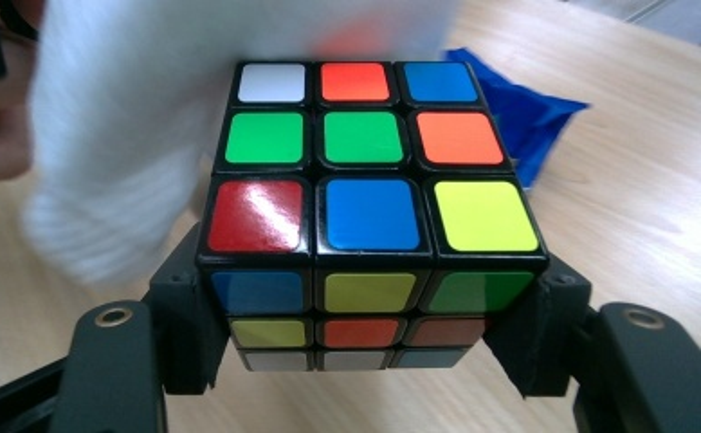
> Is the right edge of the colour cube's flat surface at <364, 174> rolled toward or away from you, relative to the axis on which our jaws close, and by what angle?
1° away from me
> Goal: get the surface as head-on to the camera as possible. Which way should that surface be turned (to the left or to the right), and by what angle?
Turn it 8° to the left
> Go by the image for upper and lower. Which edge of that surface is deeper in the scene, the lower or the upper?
The upper edge
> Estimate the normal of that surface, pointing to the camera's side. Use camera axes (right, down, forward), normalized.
x=0.09, y=-0.53, z=-0.84
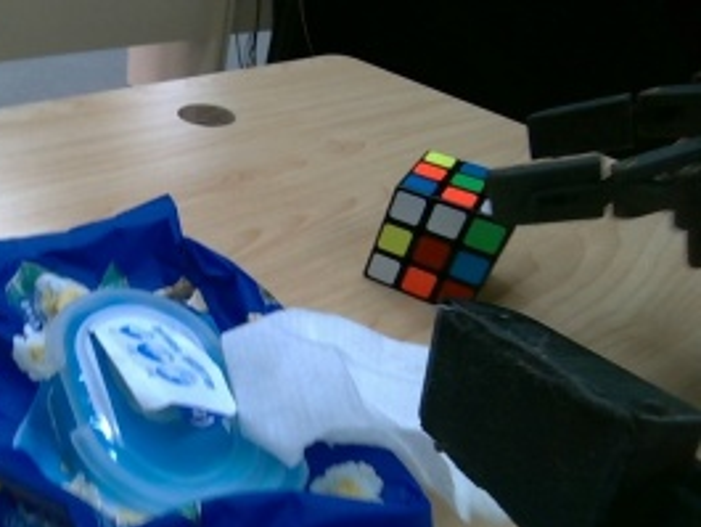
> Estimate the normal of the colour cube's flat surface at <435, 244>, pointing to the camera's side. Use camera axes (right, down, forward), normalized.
x=-0.28, y=0.44, z=-0.85
